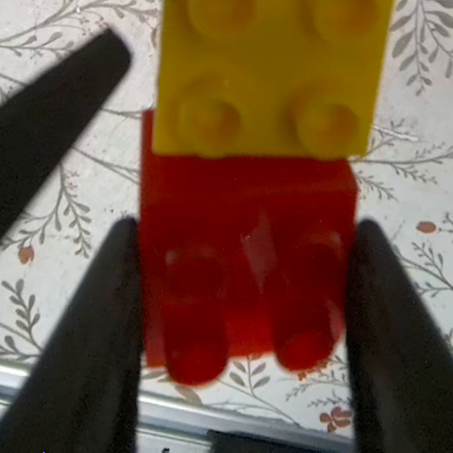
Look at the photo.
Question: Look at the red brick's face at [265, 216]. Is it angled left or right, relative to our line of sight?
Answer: Right

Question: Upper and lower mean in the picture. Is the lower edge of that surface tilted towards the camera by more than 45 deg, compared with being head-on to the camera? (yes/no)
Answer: No

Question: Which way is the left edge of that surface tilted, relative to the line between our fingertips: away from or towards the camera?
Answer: Towards the camera

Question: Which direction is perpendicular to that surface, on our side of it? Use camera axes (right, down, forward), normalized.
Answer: (0.18, 0.54, -0.82)

